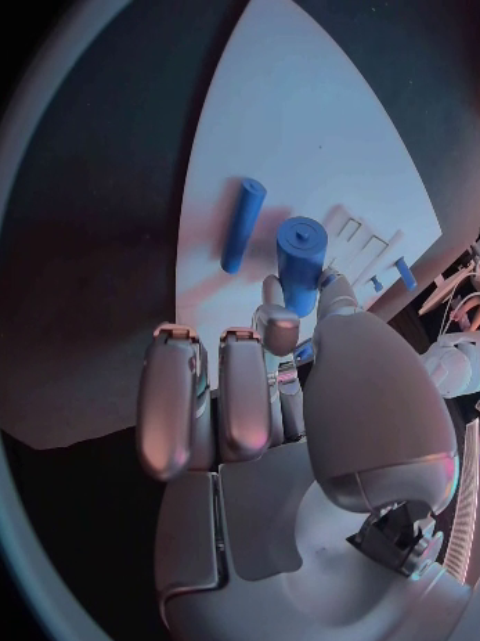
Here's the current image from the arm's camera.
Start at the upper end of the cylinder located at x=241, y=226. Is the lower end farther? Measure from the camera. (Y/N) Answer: Y
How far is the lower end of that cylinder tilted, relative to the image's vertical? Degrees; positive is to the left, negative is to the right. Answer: 18
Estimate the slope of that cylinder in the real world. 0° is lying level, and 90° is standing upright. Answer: 1°
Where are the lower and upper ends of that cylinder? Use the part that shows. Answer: x=227, y=272 and x=257, y=181
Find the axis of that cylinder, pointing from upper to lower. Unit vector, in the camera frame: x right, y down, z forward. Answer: (-0.25, 0.54, 0.80)
